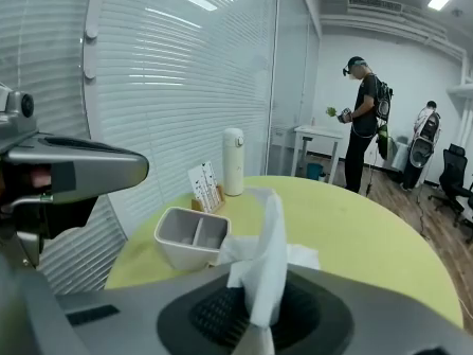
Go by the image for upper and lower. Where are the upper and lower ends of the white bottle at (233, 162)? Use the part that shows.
(234, 128) and (233, 195)
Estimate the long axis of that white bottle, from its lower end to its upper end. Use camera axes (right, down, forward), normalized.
[0.01, -0.90, -0.43]
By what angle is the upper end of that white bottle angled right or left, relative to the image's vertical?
right by 1 degree
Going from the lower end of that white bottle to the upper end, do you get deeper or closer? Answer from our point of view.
closer
